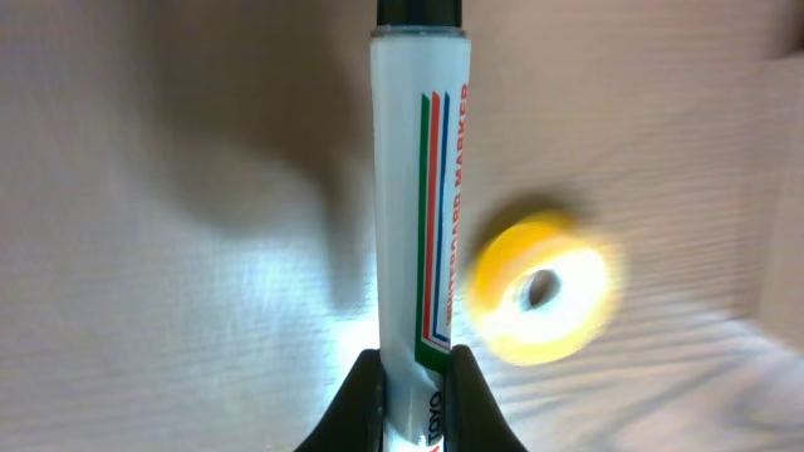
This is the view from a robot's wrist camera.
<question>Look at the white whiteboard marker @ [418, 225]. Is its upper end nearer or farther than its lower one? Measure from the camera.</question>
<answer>Nearer</answer>
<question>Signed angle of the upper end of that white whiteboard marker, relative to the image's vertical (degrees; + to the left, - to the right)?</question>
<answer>-1</answer>
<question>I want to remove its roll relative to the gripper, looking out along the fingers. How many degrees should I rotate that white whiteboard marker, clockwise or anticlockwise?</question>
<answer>0°</answer>
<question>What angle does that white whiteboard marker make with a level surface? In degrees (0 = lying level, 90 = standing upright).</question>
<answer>1°</answer>
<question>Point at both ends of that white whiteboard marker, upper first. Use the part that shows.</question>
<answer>[421, 0] and [414, 450]</answer>
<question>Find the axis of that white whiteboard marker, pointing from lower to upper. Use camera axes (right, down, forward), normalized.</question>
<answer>[0.00, -0.95, -0.31]</answer>
